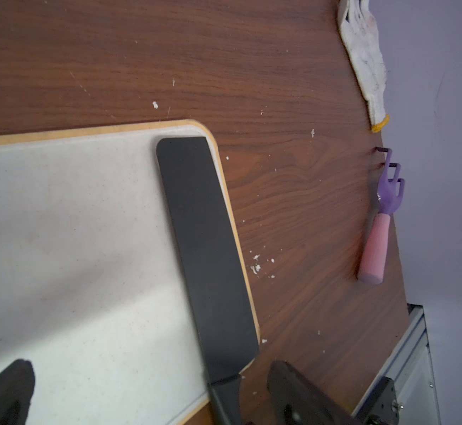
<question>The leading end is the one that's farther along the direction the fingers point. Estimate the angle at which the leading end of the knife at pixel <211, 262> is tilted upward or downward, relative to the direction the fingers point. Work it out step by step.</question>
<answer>Ends: upper <181, 133>; lower <247, 424>
Axis, lower to upper (right, down, forward): [-0.22, -0.97, -0.10]
Fingers: [-0.29, -0.41, 0.86]
Result: 67° up</answer>
